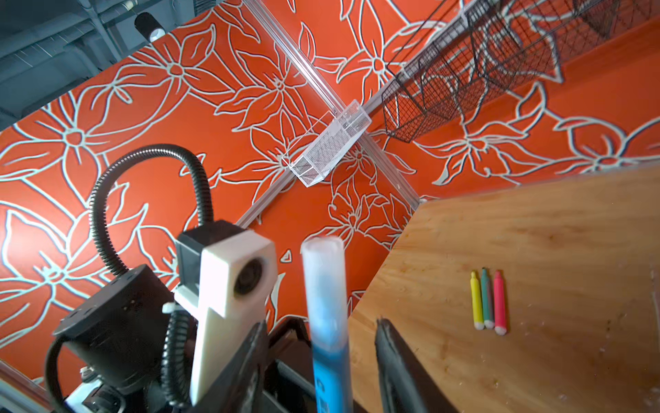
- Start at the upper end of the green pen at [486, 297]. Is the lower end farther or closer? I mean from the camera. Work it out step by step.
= Ends: lower [489, 329]; upper [484, 267]
Axis, upper to lower (right, down, forward): x=-0.41, y=0.59, z=-0.70
Result: closer
